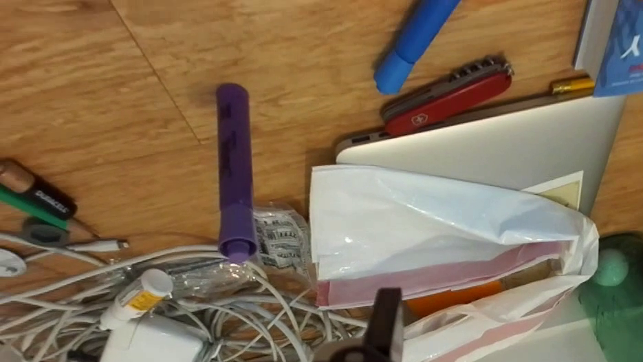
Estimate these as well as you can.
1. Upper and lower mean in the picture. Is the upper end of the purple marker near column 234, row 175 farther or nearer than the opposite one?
farther
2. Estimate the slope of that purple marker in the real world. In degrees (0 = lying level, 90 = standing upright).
88°
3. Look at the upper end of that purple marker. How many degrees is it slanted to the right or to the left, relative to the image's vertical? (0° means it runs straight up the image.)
to the left by 1°
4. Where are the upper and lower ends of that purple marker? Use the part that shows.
column 232, row 83 and column 237, row 263
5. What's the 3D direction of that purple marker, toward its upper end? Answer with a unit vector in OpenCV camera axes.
x=-0.09, y=-0.74, z=0.67
